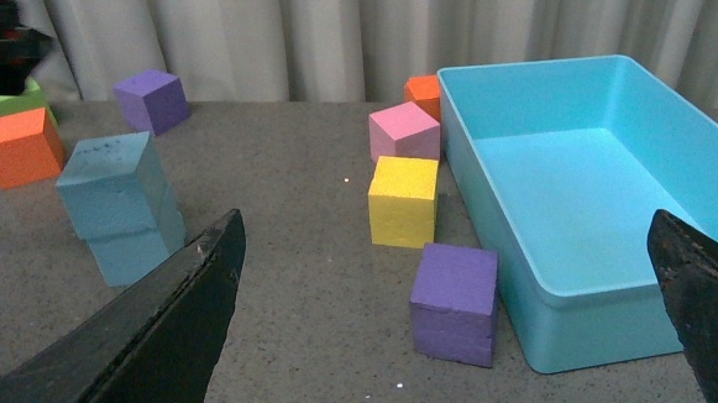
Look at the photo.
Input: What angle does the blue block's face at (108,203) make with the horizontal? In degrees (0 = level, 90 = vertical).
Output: 87 degrees.
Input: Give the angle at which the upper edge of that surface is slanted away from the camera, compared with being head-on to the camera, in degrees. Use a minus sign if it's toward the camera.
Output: -42
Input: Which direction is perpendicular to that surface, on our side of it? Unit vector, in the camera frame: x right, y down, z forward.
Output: x=0.20, y=0.66, z=-0.72
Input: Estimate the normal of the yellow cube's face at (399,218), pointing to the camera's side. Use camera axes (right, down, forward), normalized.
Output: x=-0.23, y=0.68, z=-0.69
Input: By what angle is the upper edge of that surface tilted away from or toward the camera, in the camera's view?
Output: Toward by 46 degrees.
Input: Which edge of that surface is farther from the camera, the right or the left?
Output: Left.
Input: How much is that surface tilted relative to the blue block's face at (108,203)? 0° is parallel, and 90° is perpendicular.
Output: 25 degrees.
